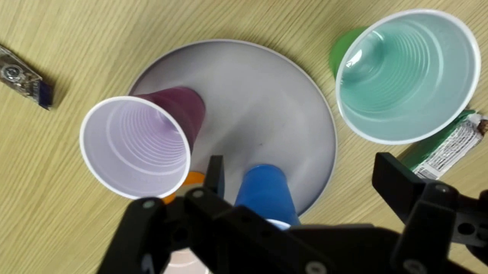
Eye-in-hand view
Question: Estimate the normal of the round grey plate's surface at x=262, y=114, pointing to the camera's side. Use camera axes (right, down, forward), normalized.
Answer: x=-0.09, y=0.38, z=-0.92

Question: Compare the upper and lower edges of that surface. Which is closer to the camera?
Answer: Upper.

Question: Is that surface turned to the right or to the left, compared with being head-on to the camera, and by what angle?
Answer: Left by 2 deg.

